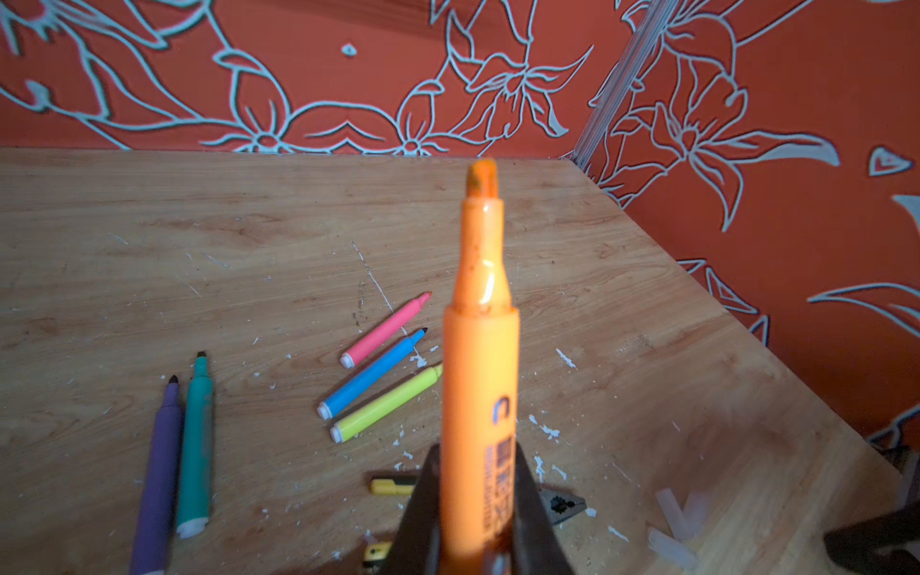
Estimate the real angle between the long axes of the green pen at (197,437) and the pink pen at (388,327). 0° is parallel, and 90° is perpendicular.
61 degrees
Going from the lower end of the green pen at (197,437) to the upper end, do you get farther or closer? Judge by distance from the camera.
farther
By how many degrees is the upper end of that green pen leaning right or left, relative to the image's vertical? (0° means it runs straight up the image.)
3 degrees right
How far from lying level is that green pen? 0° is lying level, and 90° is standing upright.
1 degree
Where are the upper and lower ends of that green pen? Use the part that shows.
(202,351) and (192,536)
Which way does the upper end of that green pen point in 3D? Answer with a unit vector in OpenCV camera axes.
(-0.40, -0.73, 0.55)
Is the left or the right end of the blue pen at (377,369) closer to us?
the left end
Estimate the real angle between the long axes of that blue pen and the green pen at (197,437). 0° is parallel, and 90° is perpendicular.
64 degrees
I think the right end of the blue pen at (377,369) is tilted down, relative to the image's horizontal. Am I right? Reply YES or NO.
NO
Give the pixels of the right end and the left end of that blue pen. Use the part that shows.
(427,328) and (320,416)
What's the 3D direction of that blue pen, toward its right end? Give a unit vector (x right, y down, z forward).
(0.61, -0.44, 0.65)
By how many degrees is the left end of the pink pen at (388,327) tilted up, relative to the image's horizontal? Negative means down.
-40
